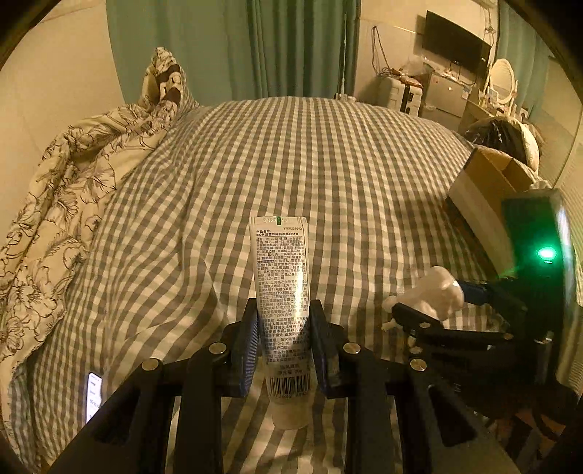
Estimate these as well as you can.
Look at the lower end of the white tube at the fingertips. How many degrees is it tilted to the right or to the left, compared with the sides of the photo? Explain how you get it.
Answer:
Ends: lower 292,429; upper 276,215
Result: right by 4 degrees
